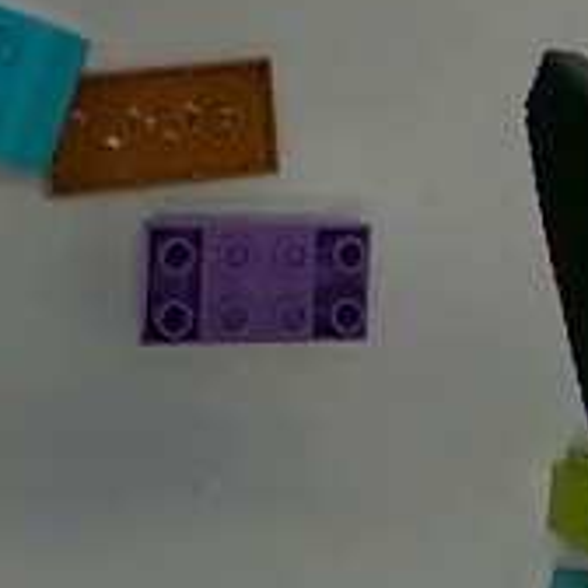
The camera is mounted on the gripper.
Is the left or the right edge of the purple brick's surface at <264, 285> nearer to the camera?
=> left
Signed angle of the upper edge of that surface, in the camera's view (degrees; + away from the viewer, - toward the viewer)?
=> -9
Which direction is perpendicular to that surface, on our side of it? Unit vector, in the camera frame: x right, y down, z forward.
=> x=0.30, y=0.16, z=-0.94
